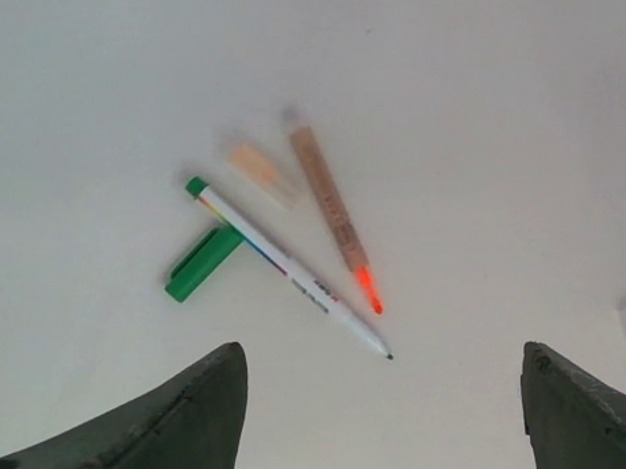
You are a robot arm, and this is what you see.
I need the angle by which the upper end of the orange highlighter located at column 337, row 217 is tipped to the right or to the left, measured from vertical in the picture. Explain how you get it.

Ends: upper column 292, row 116; lower column 380, row 314
Result: 24° left

